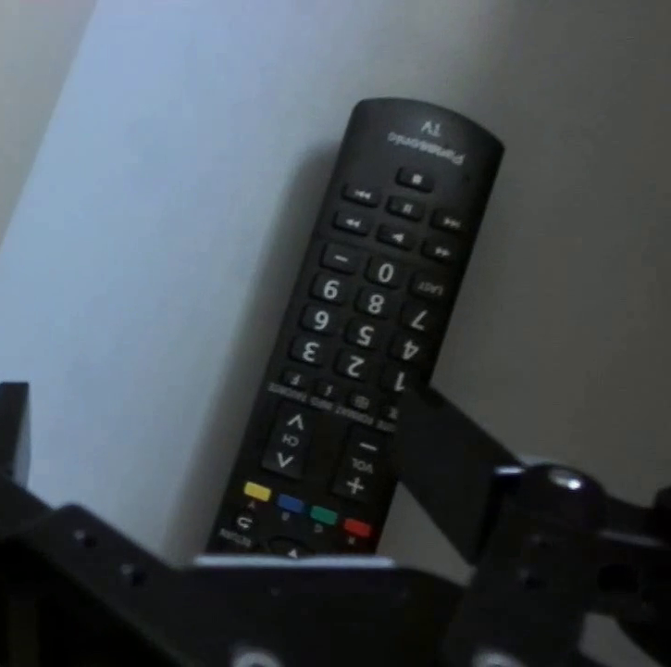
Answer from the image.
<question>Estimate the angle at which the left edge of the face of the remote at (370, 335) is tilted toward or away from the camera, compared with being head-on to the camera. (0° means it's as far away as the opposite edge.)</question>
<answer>20 deg toward</answer>
